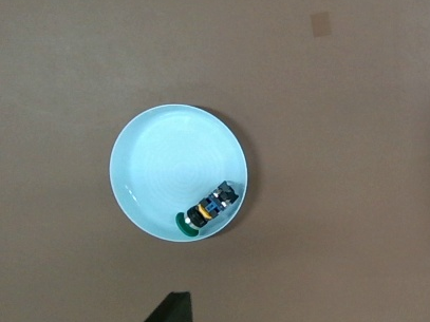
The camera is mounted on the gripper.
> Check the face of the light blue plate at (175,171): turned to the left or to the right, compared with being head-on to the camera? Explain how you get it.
Normal (right, down, forward): [-0.33, 0.14, -0.93]
Result: to the left
